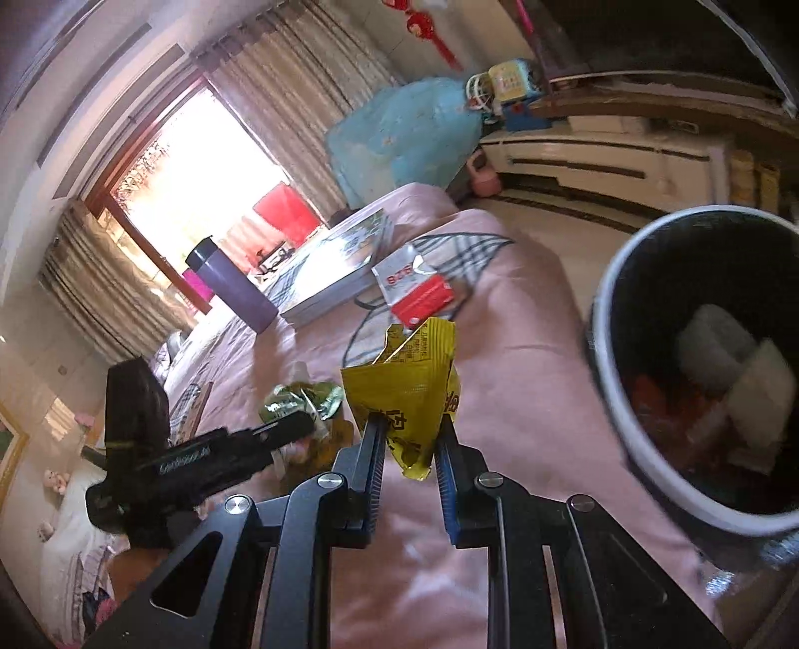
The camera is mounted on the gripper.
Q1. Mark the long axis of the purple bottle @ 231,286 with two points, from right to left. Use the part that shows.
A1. 270,323 and 194,247

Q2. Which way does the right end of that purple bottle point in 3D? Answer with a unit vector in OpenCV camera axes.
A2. x=0.58, y=0.66, z=0.48

